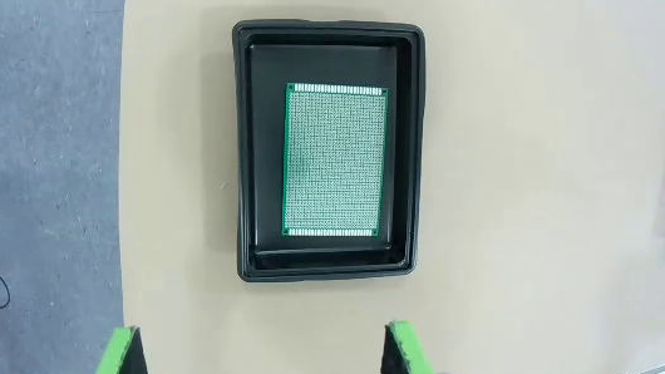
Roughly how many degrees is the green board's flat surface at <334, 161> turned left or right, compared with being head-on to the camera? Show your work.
Normal (right, down, forward): x=0.18, y=0.20, z=-0.96
Result: 11 degrees right.
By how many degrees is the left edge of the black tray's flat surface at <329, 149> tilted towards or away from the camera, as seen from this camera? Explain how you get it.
Normal (right, down, forward): x=0.19, y=0.20, z=-0.96
Result: 10 degrees towards the camera.
